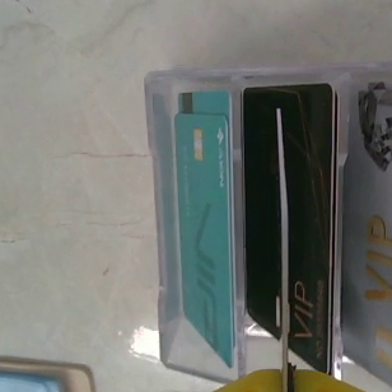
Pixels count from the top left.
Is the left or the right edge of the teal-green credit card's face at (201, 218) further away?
The left edge.
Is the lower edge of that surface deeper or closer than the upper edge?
Deeper.
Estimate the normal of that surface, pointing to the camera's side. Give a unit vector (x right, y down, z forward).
(-0.93, 0.09, -0.36)
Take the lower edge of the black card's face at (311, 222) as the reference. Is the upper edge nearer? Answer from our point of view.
Yes.
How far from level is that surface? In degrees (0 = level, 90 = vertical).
24°.
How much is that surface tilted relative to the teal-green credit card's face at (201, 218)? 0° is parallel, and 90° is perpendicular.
19°.
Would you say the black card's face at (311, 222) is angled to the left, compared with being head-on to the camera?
Yes.
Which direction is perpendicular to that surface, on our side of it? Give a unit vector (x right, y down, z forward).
(-0.76, 0.14, -0.64)
